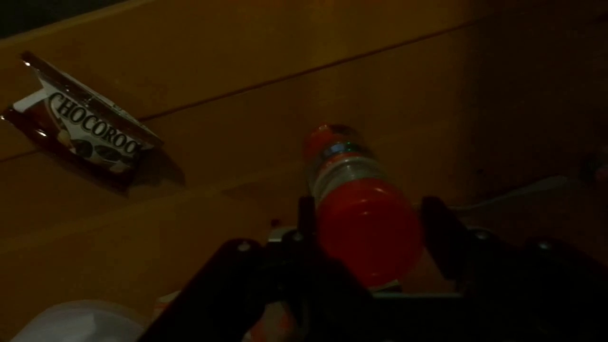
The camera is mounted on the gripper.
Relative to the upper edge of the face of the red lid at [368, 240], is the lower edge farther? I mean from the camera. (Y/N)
Y
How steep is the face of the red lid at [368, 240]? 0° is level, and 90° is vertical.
8°
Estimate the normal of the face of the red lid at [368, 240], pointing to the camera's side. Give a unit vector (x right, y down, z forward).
[0.03, 0.22, -0.98]
